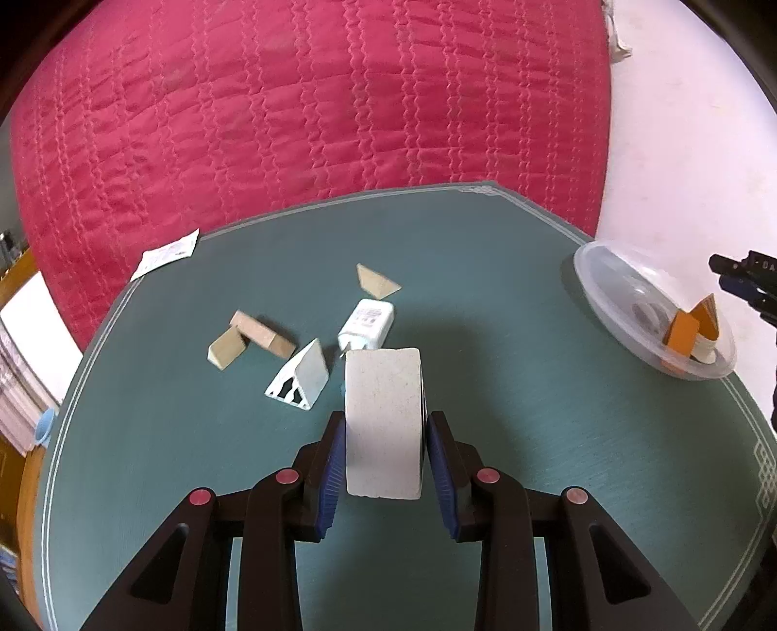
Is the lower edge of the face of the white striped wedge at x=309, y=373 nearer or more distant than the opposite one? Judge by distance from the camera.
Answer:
More distant
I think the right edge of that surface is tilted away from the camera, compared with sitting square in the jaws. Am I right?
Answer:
Yes
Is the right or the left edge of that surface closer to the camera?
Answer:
The left edge
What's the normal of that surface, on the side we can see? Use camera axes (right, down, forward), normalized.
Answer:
(0.94, 0.16, -0.31)
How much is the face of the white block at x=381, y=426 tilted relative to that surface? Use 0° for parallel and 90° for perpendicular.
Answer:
84°
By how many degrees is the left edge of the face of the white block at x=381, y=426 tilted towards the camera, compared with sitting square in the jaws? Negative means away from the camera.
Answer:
-10
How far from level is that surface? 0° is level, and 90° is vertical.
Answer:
37°
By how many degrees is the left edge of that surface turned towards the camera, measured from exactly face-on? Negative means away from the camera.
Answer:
-11
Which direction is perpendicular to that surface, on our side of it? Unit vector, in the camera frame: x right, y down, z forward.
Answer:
(-0.17, -0.24, -0.96)
